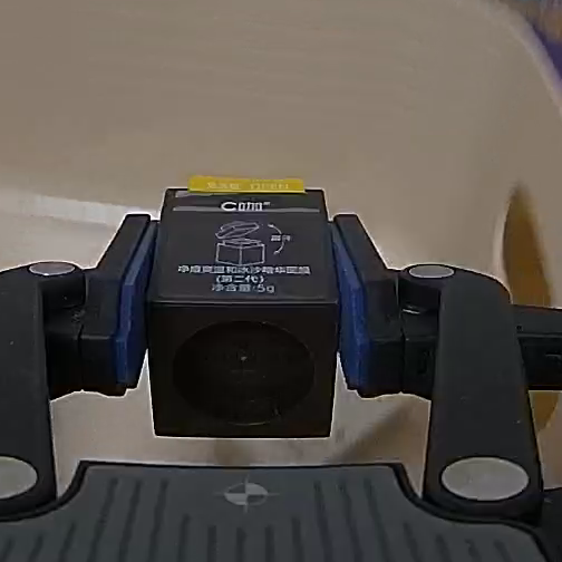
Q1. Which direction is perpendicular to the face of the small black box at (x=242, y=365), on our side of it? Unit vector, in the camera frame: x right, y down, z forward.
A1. x=0.05, y=0.55, z=-0.83

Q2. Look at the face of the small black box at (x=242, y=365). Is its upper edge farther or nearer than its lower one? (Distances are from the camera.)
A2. Nearer.

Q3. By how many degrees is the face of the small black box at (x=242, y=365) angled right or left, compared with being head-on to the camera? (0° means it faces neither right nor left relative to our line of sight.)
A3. Right by 1 degree.

